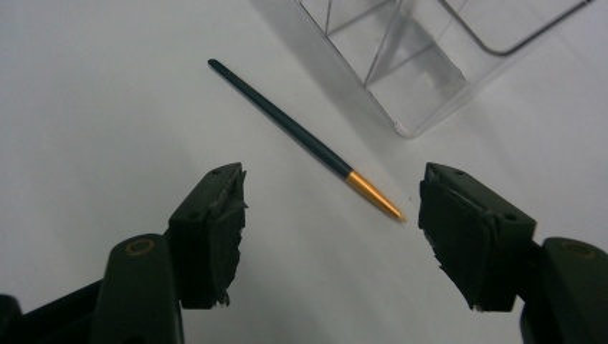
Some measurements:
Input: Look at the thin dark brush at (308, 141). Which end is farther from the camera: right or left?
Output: the left end
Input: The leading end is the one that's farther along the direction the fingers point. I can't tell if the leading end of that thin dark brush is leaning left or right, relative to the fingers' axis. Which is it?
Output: left
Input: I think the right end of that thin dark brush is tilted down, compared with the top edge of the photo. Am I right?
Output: yes
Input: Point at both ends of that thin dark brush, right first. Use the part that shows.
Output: (404, 220) and (209, 59)
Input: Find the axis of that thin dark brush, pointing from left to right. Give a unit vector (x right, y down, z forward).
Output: (0.76, 0.64, -0.14)
